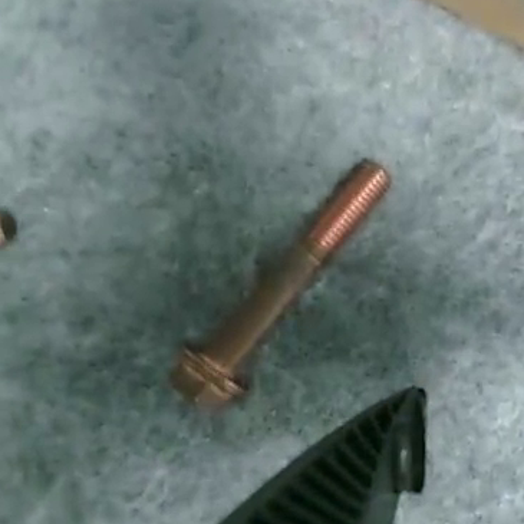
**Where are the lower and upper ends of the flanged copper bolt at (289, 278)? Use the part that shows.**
(188, 399) and (382, 167)

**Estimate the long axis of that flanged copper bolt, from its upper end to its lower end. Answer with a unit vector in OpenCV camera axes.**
x=-0.63, y=0.77, z=-0.08

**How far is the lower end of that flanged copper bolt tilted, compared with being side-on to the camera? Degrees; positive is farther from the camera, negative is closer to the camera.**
-5

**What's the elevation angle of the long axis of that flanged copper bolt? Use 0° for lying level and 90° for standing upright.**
4°

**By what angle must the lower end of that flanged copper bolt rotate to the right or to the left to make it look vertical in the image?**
Turn it 40° to the right

